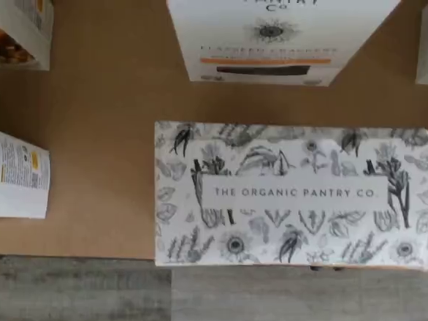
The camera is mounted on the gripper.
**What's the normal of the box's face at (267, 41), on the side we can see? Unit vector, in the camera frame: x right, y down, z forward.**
[-0.02, 0.99, -0.12]

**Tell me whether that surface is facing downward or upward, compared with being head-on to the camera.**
down

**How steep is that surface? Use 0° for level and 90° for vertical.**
90°

